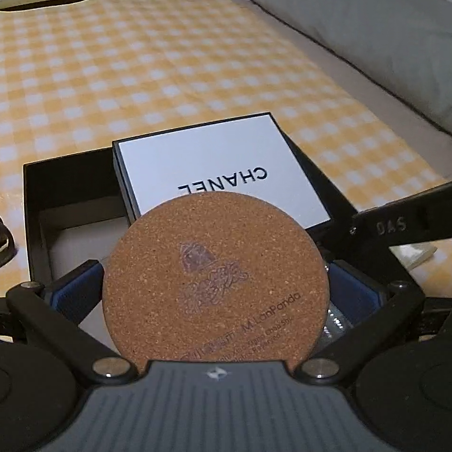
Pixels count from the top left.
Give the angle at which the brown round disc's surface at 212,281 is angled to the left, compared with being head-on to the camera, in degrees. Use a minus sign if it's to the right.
3
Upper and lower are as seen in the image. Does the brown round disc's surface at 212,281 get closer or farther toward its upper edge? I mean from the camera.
Farther
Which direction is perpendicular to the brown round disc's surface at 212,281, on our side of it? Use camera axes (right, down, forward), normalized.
[-0.02, -0.42, -0.91]
